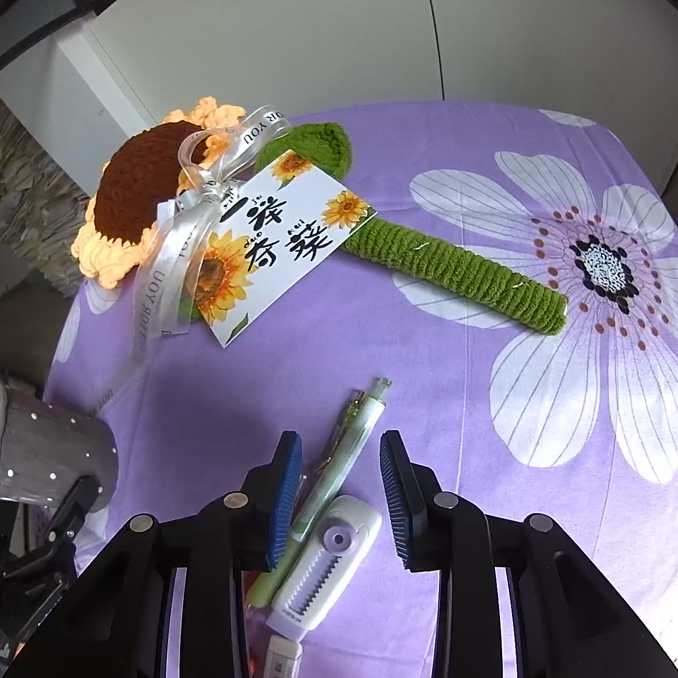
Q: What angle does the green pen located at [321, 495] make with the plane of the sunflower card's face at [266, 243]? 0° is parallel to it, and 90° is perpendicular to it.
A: 13 degrees.
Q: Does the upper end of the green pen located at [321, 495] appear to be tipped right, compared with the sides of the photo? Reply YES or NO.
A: YES
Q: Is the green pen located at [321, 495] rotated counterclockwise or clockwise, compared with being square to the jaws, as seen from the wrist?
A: Clockwise.
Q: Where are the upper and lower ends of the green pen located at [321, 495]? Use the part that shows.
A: [382, 376] and [256, 609]
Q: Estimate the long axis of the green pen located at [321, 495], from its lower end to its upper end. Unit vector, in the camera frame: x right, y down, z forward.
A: x=0.46, y=-0.83, z=0.33
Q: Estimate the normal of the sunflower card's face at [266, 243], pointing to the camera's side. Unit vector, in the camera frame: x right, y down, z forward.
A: x=-0.24, y=-0.24, z=-0.94
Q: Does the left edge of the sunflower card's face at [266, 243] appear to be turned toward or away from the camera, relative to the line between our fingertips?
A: Away.
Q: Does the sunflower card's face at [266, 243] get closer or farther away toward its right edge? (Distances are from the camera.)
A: Closer.
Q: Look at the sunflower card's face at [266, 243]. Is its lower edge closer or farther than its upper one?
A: Closer.
